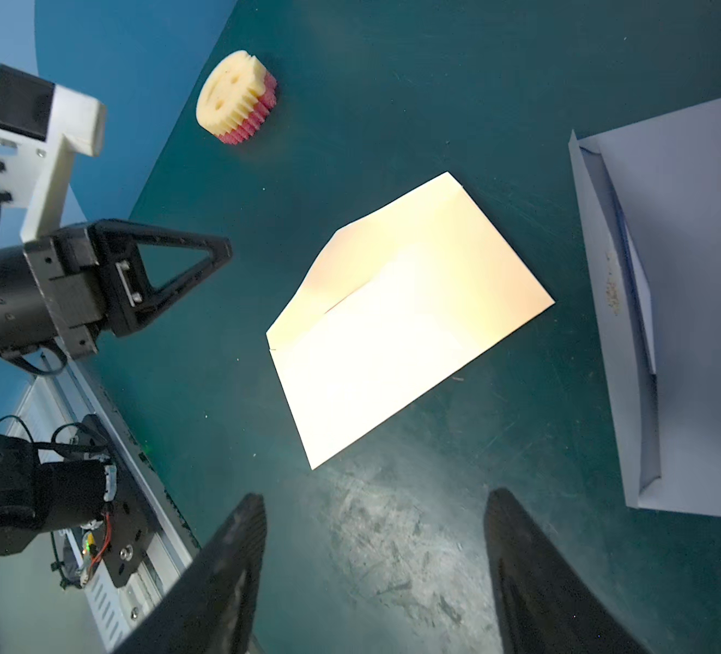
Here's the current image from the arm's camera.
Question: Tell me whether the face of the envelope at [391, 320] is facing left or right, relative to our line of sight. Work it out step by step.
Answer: Normal (right, down, forward): [-0.49, -0.22, -0.84]
Result: Left.

